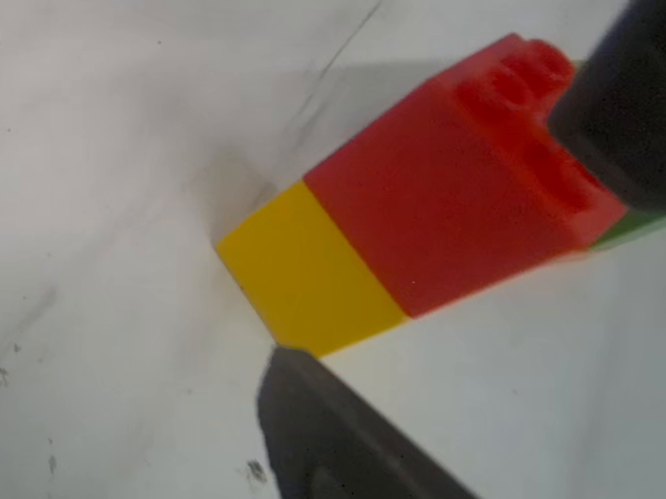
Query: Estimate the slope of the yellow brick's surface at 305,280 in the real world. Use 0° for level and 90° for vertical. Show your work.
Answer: Normal (right, down, forward): [-0.55, 0.46, -0.70]
Up: [0.59, -0.39, -0.71]
Result: 89°
